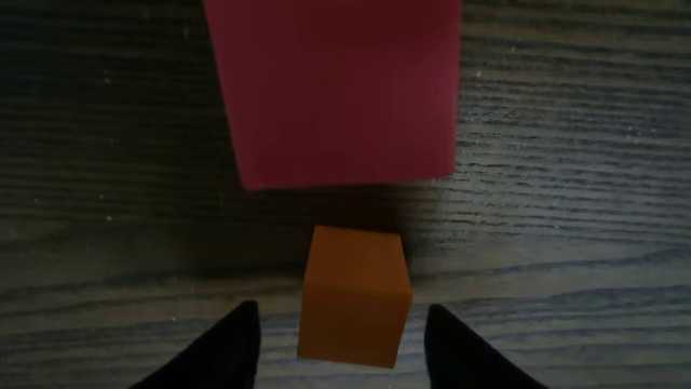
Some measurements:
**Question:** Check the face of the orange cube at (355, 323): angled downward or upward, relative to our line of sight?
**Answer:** down

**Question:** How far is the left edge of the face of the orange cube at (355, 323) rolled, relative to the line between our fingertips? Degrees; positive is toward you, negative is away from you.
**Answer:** 0

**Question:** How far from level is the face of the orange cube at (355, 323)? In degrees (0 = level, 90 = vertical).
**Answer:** 2 degrees

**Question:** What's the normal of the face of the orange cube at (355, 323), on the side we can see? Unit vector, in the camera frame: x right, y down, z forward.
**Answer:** (-0.04, 0.38, -0.93)

